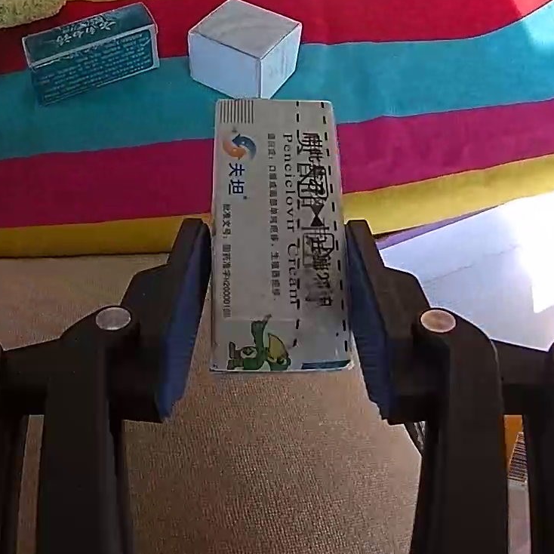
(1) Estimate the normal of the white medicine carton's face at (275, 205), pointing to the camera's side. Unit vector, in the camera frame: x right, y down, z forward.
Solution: (0.06, -0.19, -0.98)
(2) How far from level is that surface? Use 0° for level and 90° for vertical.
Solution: 12 deg
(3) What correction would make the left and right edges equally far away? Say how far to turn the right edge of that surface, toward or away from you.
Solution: turn it toward me by 4 deg
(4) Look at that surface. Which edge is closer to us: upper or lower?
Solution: lower
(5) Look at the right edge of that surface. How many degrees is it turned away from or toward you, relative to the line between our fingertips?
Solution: away by 3 deg
